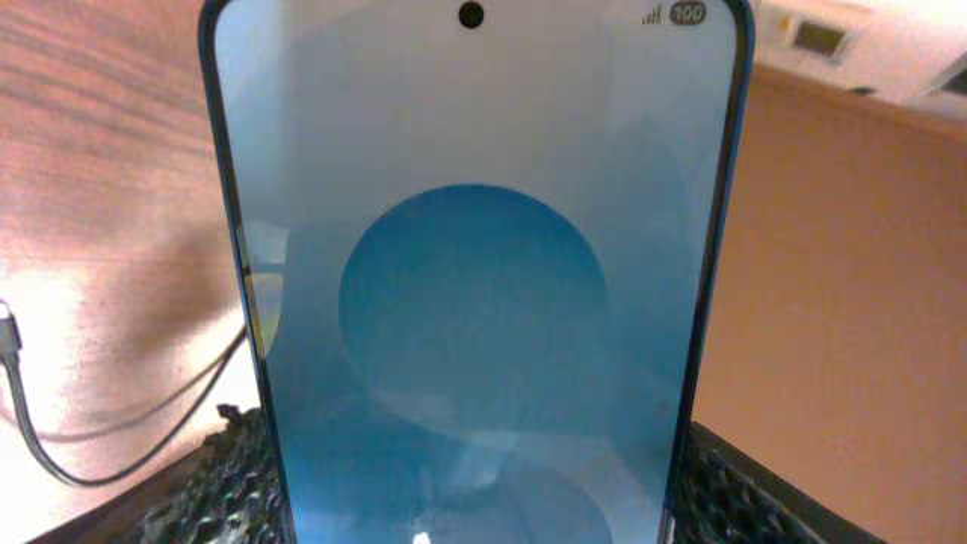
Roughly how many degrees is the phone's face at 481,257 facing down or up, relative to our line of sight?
Down by 18°
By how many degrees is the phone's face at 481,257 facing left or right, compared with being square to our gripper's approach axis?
0°
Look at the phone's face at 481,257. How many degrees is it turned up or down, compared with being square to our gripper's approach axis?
Up by 6°
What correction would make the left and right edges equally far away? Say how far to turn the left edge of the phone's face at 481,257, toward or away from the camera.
Turn it toward the camera by 1°
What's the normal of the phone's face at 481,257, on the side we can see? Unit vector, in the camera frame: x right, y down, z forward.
(-0.01, 0.33, -0.94)
